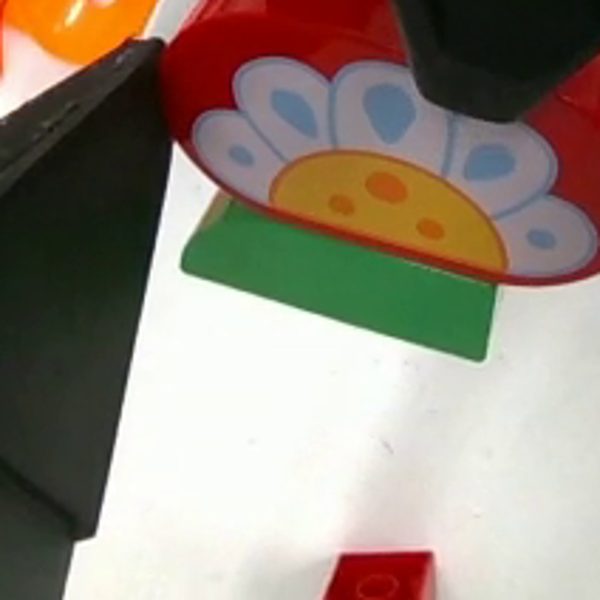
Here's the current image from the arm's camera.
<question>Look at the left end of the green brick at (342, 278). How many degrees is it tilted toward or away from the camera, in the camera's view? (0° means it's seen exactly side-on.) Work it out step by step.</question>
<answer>Ends: left (190, 233); right (493, 323)
Axis, right to left (right, down, forward): x=-0.96, y=-0.29, z=0.04
Result: 0 degrees</answer>
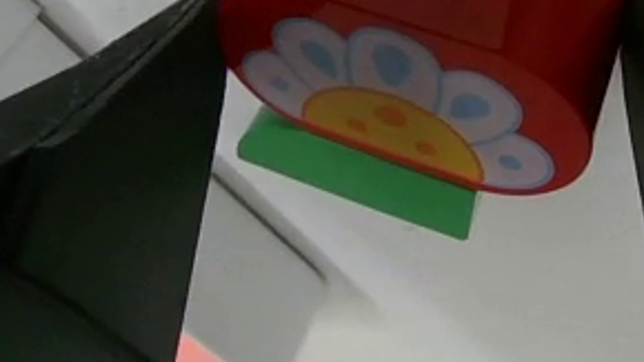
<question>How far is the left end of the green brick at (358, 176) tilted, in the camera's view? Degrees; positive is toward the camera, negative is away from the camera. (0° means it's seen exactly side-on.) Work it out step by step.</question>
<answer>Ends: left (242, 133); right (473, 218)
Axis, right to left (right, down, forward): x=-0.90, y=-0.34, z=0.25
Result: -13</answer>
